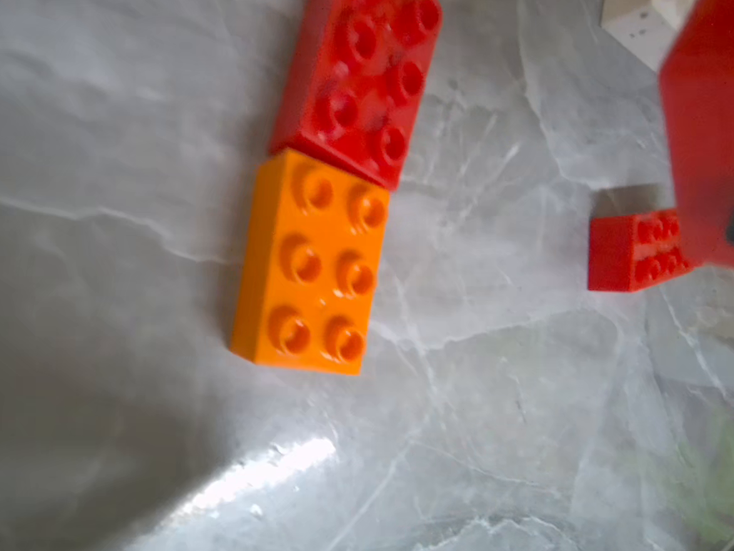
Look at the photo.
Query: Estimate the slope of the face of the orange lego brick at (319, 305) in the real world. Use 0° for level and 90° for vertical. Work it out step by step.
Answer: Normal (right, down, forward): [0.59, -0.02, -0.81]
Up: [0.61, 0.01, -0.79]
Result: 2 degrees
